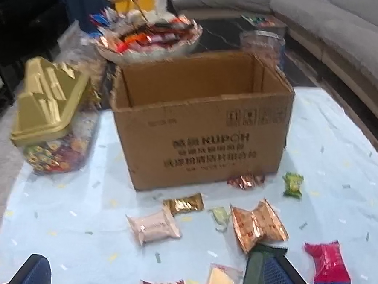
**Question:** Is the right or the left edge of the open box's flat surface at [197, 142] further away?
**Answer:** the right edge

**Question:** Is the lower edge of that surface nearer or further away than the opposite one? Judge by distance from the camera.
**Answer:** further away

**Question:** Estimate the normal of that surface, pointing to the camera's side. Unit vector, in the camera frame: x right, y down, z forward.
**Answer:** x=0.12, y=0.64, z=-0.75

